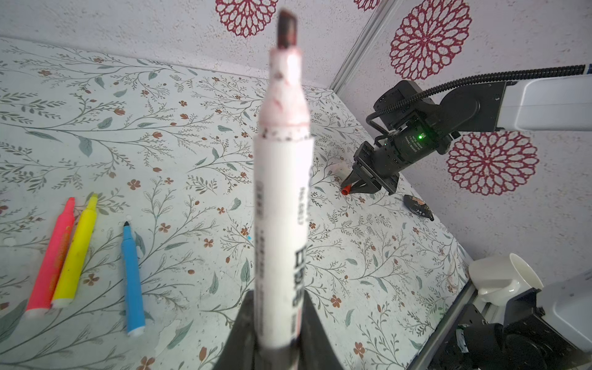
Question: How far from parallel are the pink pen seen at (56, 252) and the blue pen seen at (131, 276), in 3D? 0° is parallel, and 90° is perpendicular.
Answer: 11 deg

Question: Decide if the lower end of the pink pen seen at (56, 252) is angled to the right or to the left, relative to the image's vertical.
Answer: To the left

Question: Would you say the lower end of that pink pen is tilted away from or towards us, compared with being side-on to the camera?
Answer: Towards us

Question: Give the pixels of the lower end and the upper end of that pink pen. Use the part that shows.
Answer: (36, 317) and (73, 197)

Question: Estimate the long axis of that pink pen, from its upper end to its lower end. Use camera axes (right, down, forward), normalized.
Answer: x=0.30, y=0.80, z=-0.52

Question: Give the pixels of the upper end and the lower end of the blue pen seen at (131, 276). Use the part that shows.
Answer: (126, 221) and (138, 336)

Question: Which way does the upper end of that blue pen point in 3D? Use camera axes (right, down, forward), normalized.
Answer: x=-0.45, y=-0.80, z=0.40

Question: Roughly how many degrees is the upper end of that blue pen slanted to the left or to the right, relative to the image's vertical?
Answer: To the left by 6 deg

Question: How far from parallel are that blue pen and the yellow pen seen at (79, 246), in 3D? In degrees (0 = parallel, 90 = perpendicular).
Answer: 14 deg

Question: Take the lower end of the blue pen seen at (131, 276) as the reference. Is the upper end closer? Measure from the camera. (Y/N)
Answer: N

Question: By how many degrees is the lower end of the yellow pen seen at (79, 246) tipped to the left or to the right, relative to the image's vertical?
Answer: To the left by 18 deg

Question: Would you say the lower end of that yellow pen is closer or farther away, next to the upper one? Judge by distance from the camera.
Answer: Closer

